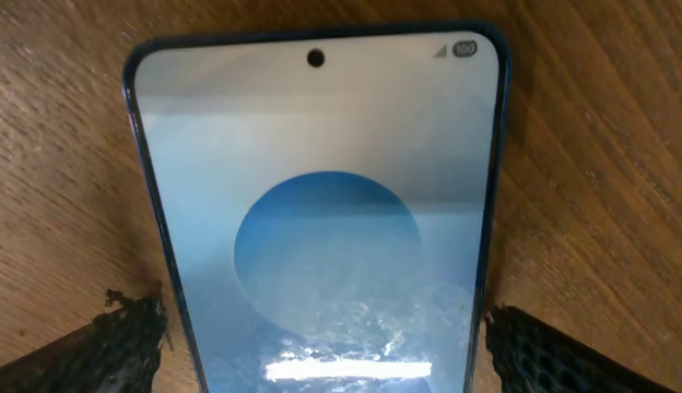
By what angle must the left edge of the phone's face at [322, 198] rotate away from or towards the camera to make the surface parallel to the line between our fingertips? Turn it away from the camera by 2°
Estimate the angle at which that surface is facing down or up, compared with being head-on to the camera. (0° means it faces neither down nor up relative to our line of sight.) Down by 20°
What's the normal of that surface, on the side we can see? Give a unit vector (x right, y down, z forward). x=0.05, y=0.34, z=-0.94
